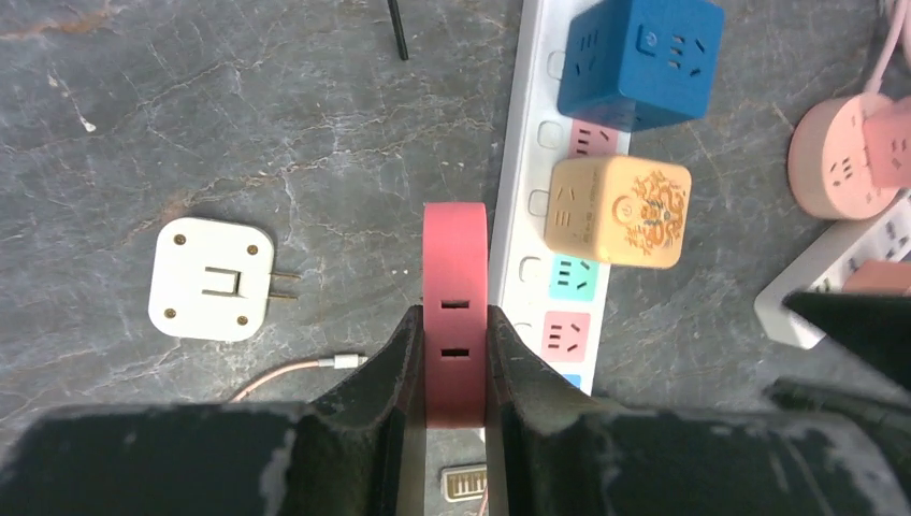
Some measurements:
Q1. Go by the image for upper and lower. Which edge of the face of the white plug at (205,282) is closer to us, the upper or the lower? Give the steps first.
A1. Normal (right, down, forward): (0.30, 0.11, -0.95)
Result: Upper

